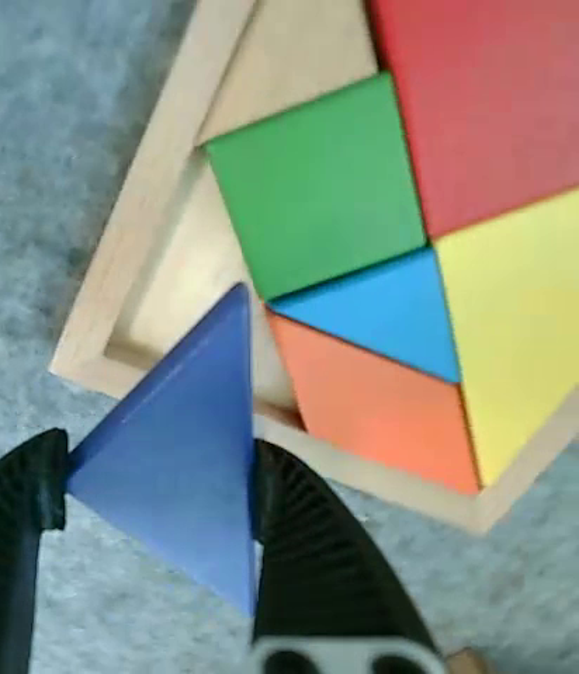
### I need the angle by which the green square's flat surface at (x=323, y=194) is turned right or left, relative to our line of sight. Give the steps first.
Normal (right, down, forward): [0.20, 0.45, -0.87]
Result: 15 deg right

